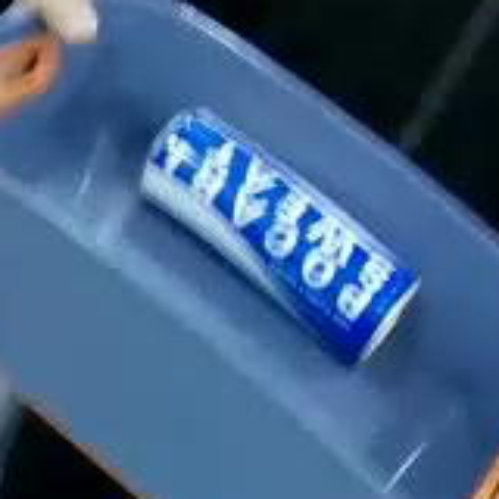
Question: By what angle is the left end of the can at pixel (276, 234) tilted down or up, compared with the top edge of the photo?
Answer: up by 39°

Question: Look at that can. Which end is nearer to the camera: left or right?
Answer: right

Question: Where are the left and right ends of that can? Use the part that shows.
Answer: (155, 143) and (391, 331)

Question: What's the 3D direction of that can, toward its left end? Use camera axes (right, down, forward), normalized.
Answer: x=-0.77, y=-0.61, z=0.16

